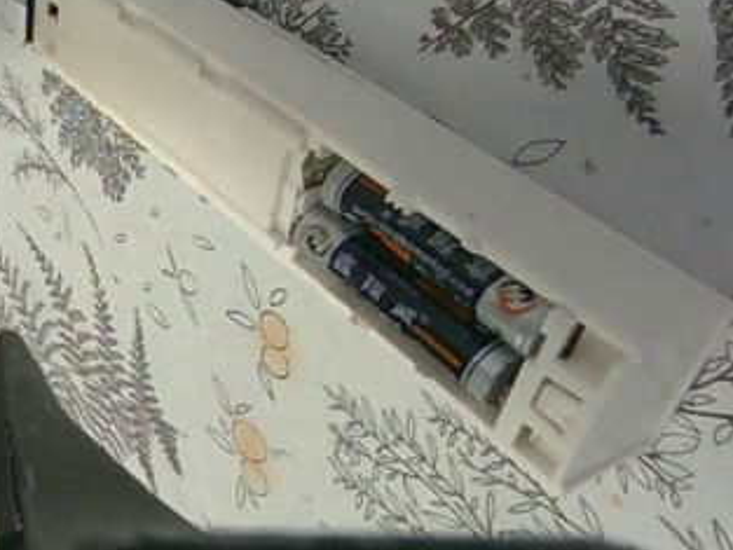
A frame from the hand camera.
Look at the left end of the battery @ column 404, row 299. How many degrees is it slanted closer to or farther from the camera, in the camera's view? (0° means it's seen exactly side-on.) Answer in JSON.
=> {"direction": "farther", "degrees": 28}
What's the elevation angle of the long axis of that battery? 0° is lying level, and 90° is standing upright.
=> 3°
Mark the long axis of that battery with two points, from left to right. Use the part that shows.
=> column 306, row 215 and column 511, row 390
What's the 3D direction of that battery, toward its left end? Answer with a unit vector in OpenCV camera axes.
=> x=-0.64, y=-0.58, z=0.50
